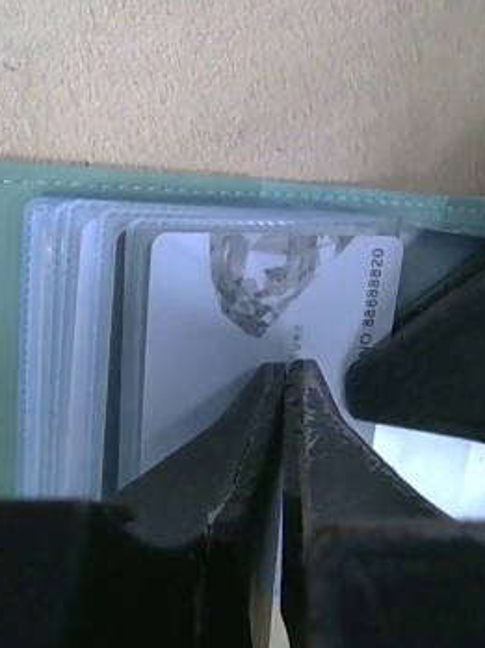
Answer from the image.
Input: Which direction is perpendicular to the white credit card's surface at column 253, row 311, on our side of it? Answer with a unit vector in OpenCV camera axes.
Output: (0.24, 0.29, -0.93)
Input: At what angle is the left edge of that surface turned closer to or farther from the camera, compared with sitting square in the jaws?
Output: closer by 19°
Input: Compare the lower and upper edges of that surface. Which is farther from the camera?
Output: lower
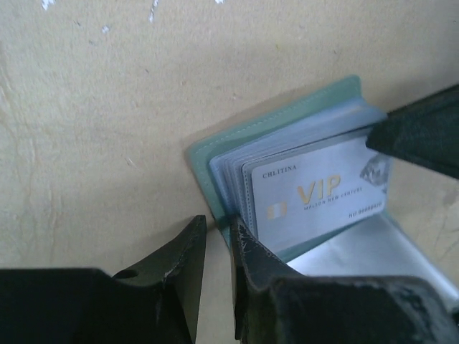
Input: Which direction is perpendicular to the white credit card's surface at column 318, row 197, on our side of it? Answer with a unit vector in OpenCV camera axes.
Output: (0.27, 0.34, -0.90)
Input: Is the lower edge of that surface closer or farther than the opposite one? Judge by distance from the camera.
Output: farther
